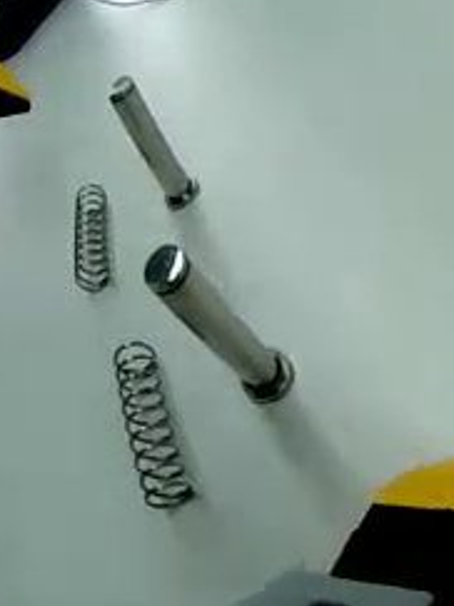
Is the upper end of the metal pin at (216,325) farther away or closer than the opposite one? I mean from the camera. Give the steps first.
Ends: upper (153,253); lower (285,391)
Axis, lower to upper (right, down, forward): [-0.46, -0.50, -0.74]
Result: Closer.
